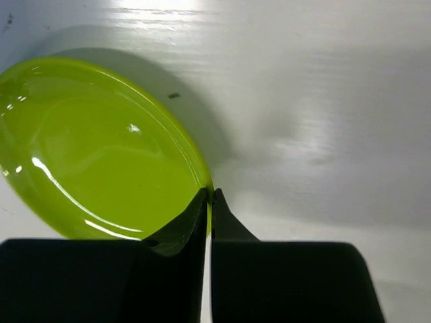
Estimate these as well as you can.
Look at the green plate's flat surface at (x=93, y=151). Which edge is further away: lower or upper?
The lower edge.
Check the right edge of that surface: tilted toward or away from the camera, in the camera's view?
Toward the camera.
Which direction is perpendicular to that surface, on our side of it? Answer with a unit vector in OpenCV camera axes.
x=-0.22, y=0.50, z=-0.84
